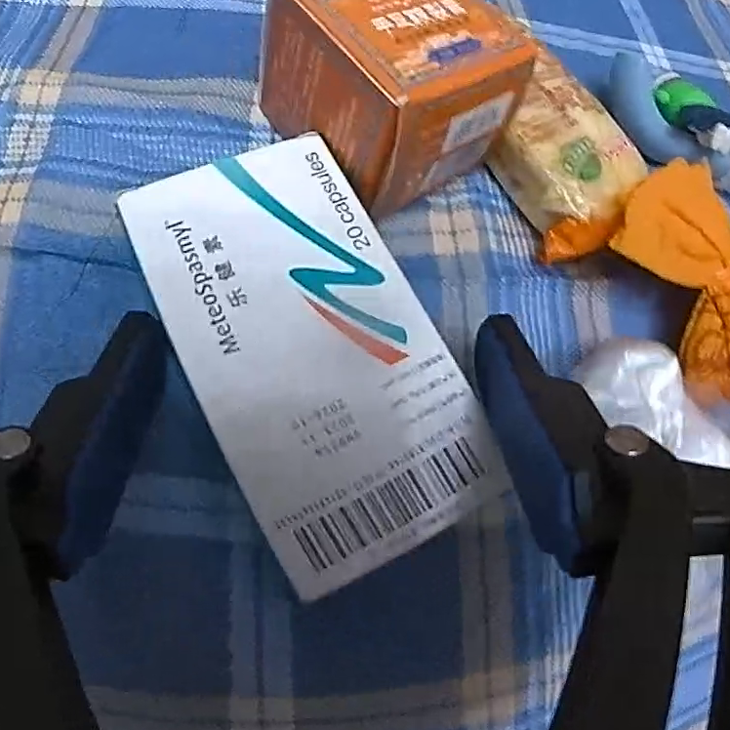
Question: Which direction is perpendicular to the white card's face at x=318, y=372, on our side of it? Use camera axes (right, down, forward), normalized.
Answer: [0.24, -0.30, -0.92]

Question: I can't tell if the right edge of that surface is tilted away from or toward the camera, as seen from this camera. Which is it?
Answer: away

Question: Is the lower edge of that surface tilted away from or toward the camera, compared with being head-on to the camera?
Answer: toward

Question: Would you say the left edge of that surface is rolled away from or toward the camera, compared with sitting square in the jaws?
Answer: toward

